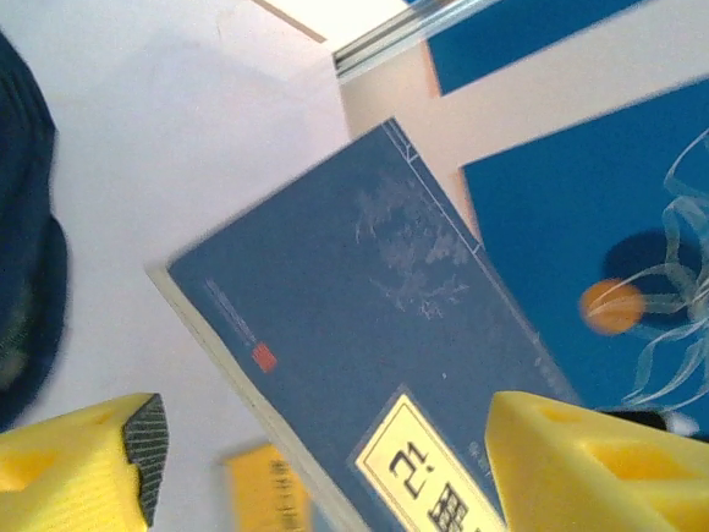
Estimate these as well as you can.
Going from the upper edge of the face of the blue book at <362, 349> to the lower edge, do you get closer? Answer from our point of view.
Yep
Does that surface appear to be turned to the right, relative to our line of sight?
Yep
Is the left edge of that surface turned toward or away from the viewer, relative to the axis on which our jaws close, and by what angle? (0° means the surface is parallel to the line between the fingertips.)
Toward by 34°
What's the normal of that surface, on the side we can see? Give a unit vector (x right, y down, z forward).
x=0.60, y=-0.31, z=-0.74
